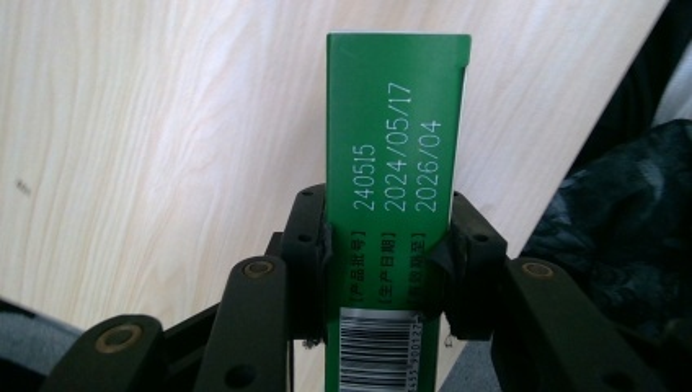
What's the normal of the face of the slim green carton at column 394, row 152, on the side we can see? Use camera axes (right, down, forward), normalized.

[-0.05, 0.25, -0.97]

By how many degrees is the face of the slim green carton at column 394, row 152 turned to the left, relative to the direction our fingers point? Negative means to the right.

3

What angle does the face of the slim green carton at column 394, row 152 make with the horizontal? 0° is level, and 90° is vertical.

2°

